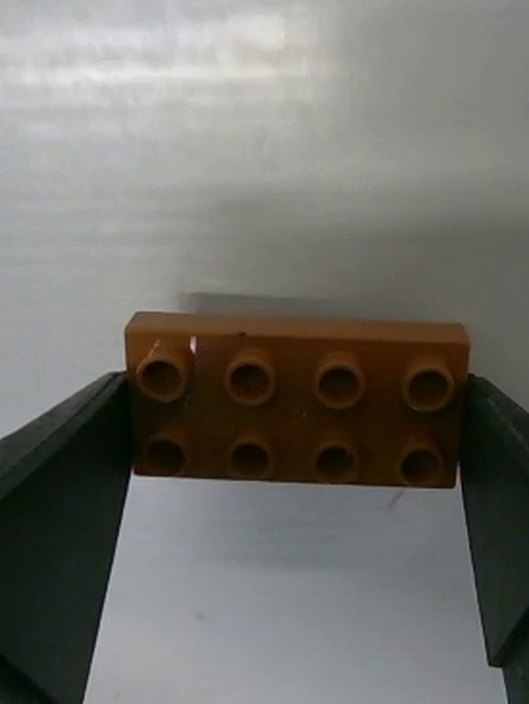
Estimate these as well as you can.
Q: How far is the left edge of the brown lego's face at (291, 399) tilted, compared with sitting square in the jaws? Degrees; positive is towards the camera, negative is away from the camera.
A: 0
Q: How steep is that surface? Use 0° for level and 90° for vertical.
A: 6 degrees
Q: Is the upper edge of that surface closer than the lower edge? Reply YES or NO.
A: YES
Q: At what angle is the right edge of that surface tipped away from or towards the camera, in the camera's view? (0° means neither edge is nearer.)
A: 3 degrees towards
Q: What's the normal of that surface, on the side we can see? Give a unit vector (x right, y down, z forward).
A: [-0.09, 0.28, -0.96]
